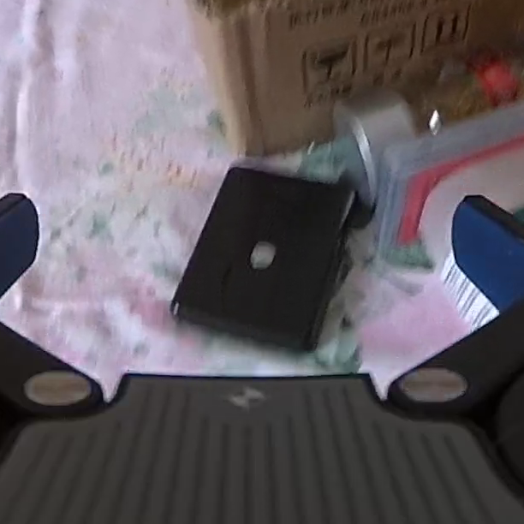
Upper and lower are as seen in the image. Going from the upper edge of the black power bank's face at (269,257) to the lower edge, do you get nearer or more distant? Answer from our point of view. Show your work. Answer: Normal (right, down, forward): (-0.11, -0.47, -0.88)
Result: nearer
